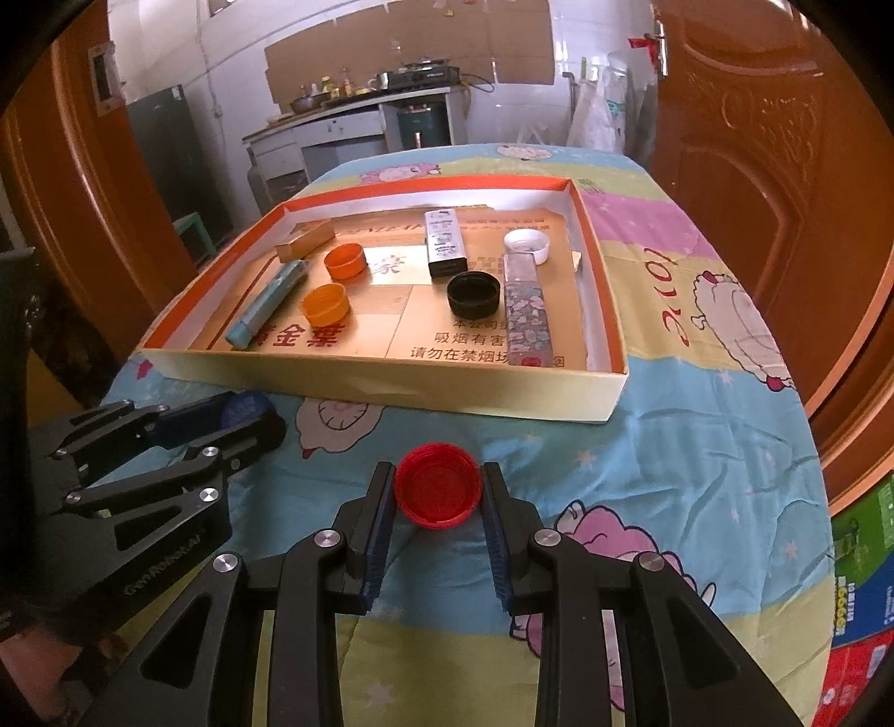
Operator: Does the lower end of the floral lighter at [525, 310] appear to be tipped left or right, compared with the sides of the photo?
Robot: right
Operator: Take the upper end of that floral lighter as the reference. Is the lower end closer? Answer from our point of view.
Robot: yes
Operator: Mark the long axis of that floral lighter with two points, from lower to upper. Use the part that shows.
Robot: [533, 368] and [515, 252]
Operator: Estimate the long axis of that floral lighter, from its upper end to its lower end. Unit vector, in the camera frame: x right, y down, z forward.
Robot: (-0.06, 0.77, -0.63)
